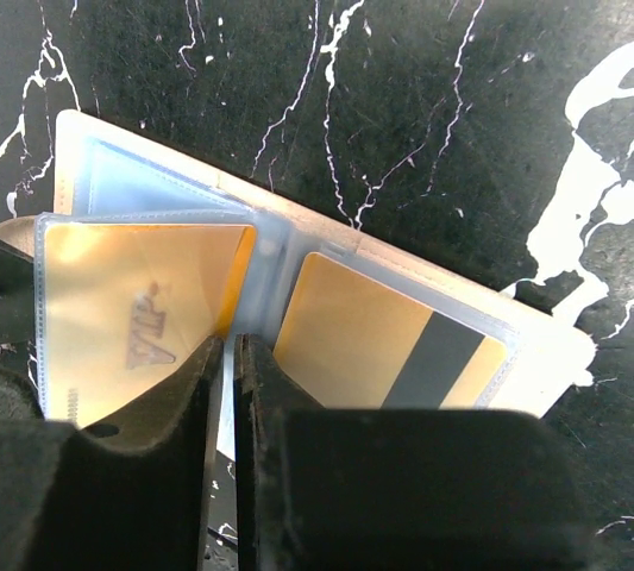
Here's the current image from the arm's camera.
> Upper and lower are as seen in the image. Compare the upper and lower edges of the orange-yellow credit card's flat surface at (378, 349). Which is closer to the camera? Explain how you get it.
Normal (right, down, forward): x=-0.29, y=0.38, z=-0.88
Result: the upper edge
